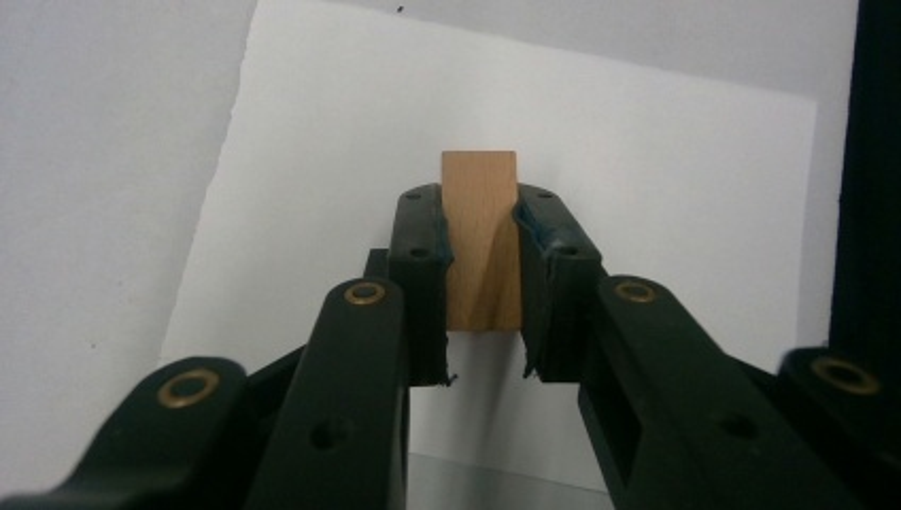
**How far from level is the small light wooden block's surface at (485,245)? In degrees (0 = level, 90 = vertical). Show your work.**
Normal (right, down, forward): x=0.01, y=-0.03, z=-1.00
Up: x=0.00, y=-0.15, z=-0.99
Result: 7 degrees

